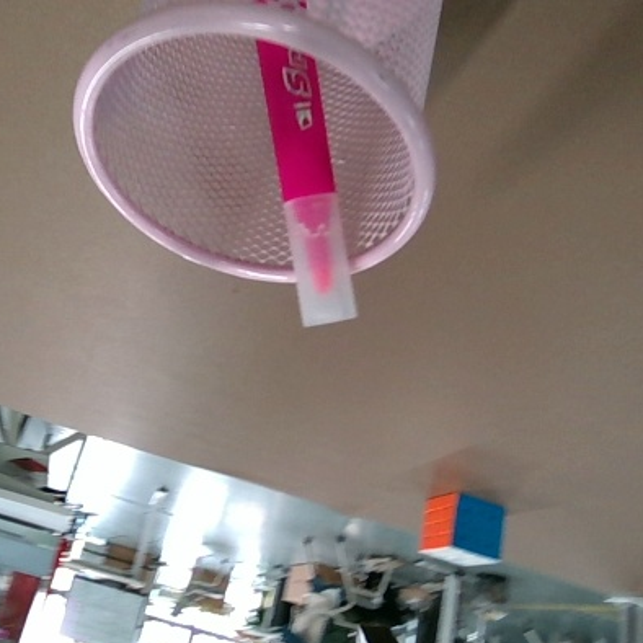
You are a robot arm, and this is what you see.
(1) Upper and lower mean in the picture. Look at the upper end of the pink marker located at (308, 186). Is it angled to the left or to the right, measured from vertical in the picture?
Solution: To the left.
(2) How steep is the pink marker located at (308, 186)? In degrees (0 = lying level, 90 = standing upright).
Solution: 49°.
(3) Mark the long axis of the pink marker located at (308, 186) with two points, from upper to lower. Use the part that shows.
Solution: (282, 34) and (330, 322)
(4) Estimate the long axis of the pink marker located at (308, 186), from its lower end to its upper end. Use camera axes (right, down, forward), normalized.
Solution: [-0.17, -0.98, -0.12]
